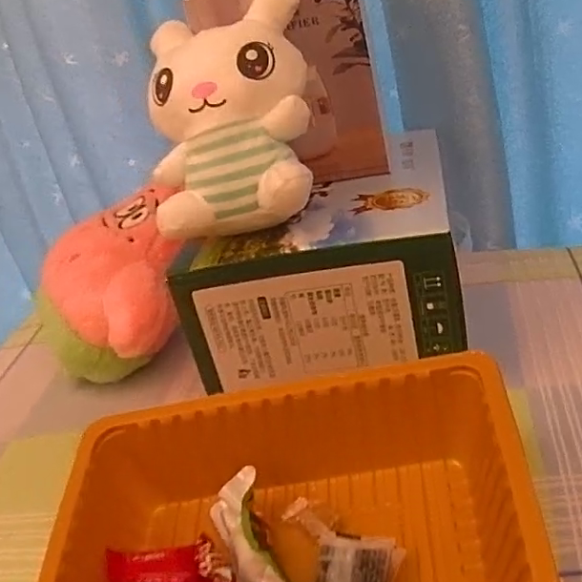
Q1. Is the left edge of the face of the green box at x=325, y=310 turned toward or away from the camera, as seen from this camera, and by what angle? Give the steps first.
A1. Normal (right, down, forward): x=-0.15, y=0.43, z=-0.89
Result: 7° away from the camera

